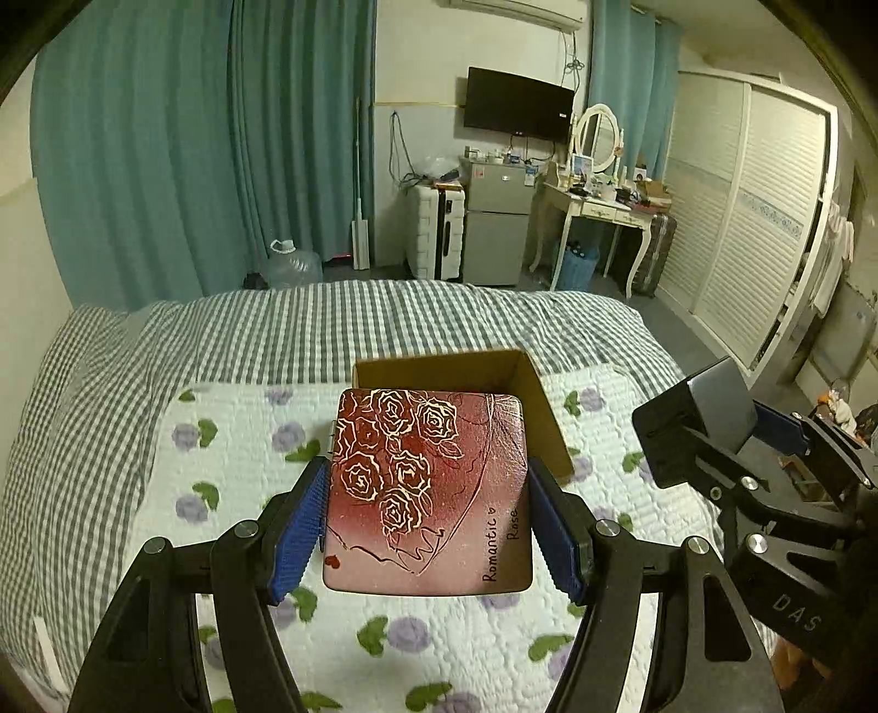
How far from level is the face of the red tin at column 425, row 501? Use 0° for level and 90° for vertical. 17°
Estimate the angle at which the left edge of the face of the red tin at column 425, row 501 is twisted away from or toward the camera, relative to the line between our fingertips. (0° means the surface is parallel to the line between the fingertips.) Toward by 2°
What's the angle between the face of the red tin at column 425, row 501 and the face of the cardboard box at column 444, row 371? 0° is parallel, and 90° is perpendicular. 70°
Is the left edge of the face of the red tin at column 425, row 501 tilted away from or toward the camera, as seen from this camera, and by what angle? Toward by 2°
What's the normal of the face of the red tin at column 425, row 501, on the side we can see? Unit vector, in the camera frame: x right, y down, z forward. x=0.08, y=-0.47, z=-0.88
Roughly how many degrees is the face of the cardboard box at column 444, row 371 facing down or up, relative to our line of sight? Down by 45°
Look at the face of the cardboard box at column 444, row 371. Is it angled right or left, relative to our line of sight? Right
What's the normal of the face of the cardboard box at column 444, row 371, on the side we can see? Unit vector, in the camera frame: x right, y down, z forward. x=0.22, y=0.66, z=-0.72
